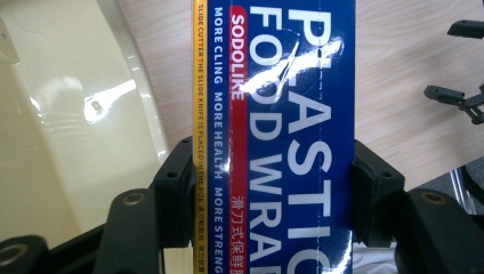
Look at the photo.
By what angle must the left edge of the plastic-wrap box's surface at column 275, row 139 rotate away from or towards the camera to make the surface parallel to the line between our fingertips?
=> Turn it 6° away from the camera
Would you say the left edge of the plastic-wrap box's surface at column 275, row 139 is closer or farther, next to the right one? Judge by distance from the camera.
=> Closer
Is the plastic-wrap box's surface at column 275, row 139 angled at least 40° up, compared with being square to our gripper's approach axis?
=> No
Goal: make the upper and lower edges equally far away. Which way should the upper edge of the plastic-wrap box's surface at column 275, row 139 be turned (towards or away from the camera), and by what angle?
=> Turn it 1° away from the camera
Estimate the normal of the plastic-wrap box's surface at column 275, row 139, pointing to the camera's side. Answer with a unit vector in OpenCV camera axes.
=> (0.10, 0.00, -1.00)
